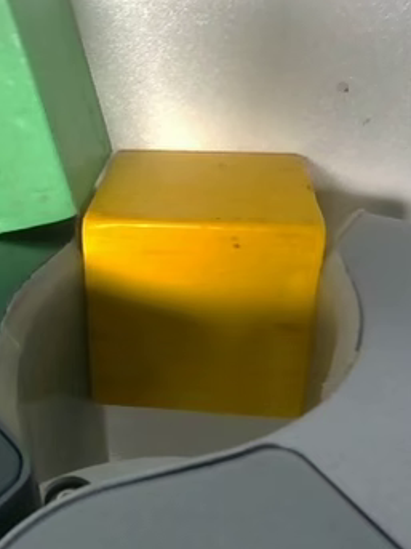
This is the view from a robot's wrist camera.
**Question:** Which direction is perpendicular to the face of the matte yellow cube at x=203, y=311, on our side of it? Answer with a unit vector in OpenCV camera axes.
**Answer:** (-0.02, 0.44, -0.90)

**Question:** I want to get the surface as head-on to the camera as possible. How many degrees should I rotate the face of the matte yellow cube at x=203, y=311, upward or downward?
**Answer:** Turn it 29° upward

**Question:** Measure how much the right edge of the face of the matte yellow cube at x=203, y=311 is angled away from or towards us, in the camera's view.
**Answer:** 2° towards us

